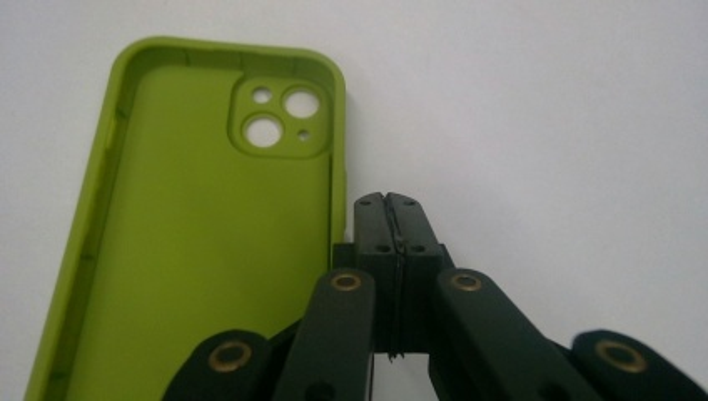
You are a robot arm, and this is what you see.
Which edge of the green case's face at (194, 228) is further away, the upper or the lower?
Upper

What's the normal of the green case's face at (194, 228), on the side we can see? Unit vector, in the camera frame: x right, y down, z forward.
[0.15, -0.31, -0.94]

